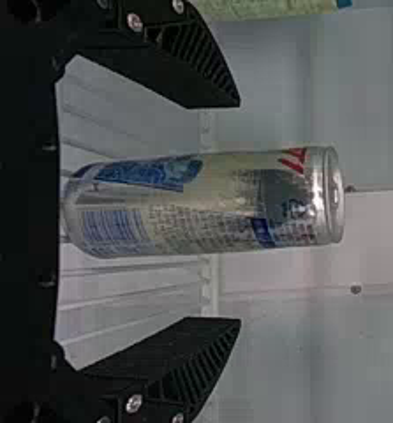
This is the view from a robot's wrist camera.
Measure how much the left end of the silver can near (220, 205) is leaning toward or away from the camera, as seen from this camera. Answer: away by 26°
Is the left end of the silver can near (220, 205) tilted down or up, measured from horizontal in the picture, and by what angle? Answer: down by 4°
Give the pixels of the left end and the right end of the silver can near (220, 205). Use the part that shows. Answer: (63, 215) and (343, 197)
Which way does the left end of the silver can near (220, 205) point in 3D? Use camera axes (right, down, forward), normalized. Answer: x=-0.89, y=0.06, z=0.45
